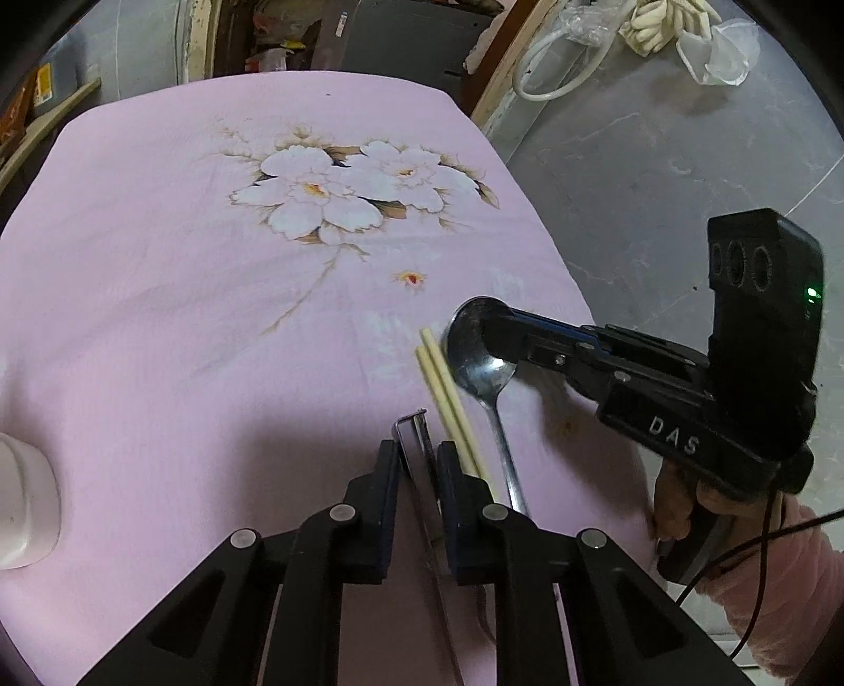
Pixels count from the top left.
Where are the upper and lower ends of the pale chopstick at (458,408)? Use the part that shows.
(425,328) and (489,489)
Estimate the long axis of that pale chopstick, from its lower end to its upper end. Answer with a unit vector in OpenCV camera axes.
x=-0.35, y=-0.88, z=0.32
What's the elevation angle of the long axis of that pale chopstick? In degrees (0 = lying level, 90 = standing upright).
1°
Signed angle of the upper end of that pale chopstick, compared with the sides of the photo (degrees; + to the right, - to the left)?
-21
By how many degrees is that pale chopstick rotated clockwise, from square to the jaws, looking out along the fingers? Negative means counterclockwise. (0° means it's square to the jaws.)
-23
